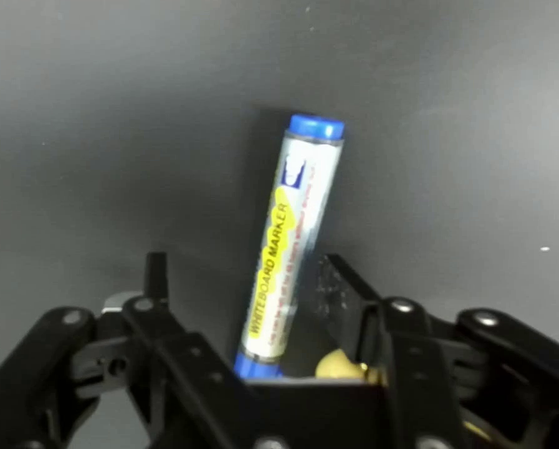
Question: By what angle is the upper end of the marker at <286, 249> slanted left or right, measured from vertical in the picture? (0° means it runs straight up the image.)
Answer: right by 14 deg

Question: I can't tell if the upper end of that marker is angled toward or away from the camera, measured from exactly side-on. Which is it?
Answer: toward

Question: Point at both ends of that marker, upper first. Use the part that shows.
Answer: <319, 117> and <252, 380>

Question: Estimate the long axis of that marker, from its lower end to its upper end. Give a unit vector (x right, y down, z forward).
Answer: [0.22, -0.92, -0.32]

